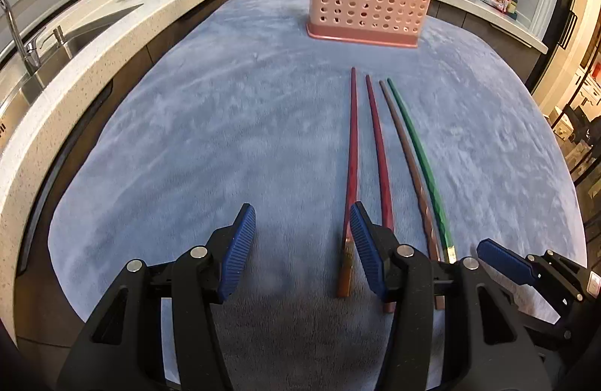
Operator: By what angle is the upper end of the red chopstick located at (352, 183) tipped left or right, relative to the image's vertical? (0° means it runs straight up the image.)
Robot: 3° right.
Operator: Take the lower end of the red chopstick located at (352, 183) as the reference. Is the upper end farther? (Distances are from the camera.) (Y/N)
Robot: Y
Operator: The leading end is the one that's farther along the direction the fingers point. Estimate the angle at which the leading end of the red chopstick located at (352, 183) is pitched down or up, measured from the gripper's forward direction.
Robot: 37° up.
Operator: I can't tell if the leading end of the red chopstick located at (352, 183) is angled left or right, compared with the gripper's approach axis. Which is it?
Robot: Right.
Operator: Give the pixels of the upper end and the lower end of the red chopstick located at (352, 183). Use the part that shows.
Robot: (353, 67) and (341, 297)
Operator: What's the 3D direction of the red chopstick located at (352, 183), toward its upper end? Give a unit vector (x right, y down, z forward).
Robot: x=0.16, y=-0.89, z=0.42
